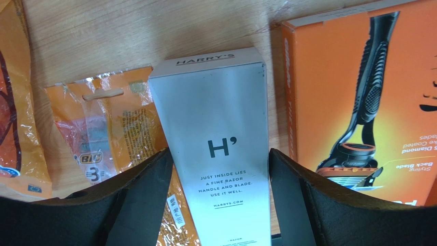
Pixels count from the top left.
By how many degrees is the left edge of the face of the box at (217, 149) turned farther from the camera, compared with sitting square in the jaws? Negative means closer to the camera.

-3

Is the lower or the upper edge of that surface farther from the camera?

lower

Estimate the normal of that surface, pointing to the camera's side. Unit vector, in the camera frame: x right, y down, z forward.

x=0.03, y=0.50, z=-0.86

